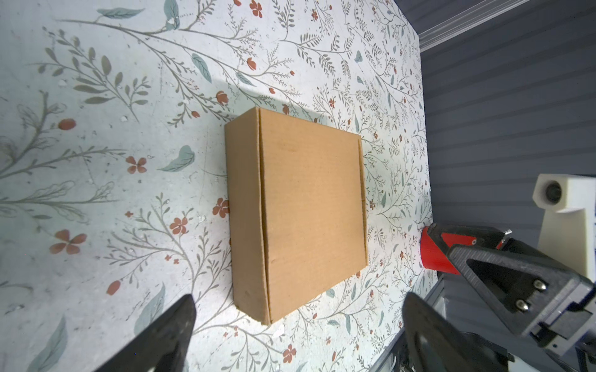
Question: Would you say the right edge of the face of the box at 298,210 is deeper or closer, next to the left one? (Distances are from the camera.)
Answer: deeper

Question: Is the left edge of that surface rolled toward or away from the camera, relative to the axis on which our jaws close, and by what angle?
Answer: 43° toward the camera

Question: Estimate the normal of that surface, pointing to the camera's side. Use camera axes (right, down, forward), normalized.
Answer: [0.69, -0.06, -0.72]

